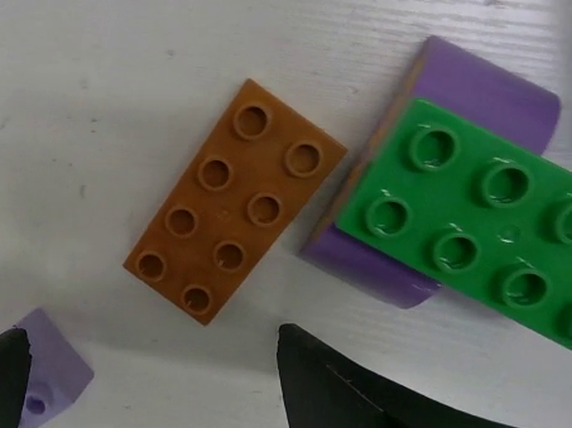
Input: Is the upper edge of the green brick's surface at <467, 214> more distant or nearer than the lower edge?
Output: Nearer.
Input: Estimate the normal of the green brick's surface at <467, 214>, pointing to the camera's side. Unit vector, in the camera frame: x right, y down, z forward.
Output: (-0.05, 0.21, -0.98)
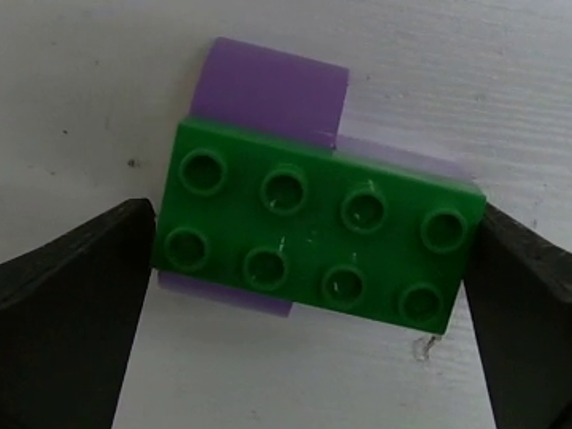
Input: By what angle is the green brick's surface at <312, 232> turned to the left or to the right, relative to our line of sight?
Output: 1 degree left.
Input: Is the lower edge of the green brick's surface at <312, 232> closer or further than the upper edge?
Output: Further.
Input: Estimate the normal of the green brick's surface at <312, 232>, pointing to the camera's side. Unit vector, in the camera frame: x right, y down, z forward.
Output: (-0.06, 0.29, -0.95)
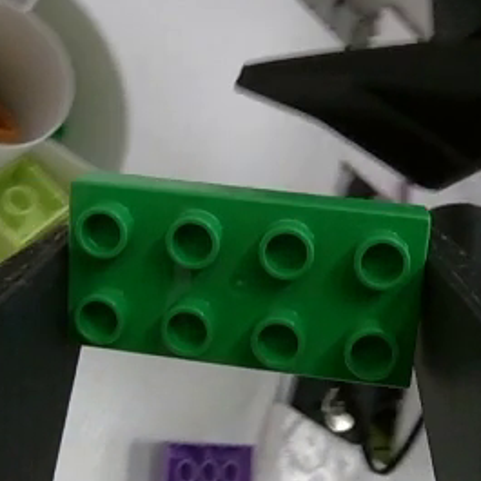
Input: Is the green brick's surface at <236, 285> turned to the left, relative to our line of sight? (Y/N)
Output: Y
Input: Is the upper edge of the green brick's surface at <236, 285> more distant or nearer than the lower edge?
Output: Nearer.
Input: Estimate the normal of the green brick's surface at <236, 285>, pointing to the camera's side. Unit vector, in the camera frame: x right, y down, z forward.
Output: (-0.14, 0.23, -0.96)
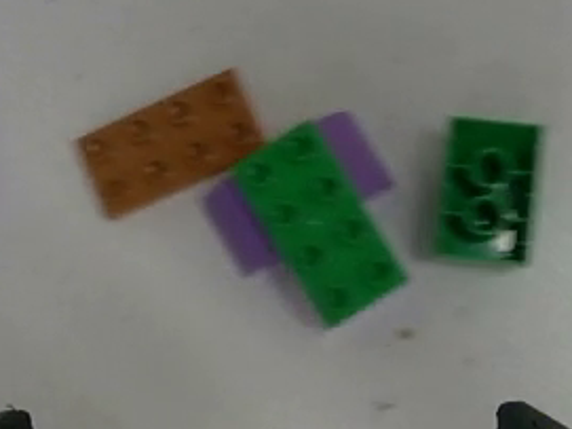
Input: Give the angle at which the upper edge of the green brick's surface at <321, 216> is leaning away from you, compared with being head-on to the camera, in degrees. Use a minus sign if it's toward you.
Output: 7
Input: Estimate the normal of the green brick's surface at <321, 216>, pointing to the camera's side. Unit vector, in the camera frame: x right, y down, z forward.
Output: (-0.09, -0.12, -0.99)
